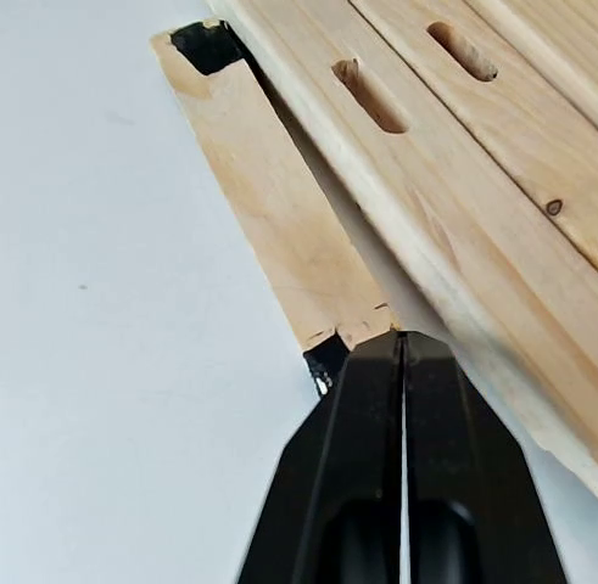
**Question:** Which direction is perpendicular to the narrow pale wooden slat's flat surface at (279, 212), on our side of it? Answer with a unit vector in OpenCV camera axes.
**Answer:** (-0.27, -0.38, -0.88)

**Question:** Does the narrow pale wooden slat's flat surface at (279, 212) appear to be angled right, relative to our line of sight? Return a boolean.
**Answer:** False

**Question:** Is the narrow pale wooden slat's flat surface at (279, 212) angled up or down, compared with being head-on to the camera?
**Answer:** Up

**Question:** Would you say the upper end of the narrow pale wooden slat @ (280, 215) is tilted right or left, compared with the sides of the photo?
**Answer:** Left

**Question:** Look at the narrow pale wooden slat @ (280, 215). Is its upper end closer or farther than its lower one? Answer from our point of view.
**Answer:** Farther

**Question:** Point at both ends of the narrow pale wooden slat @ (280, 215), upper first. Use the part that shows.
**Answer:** (177, 26) and (355, 350)

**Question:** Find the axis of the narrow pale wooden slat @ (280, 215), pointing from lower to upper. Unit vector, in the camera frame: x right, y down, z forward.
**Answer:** (-0.40, -0.79, 0.46)

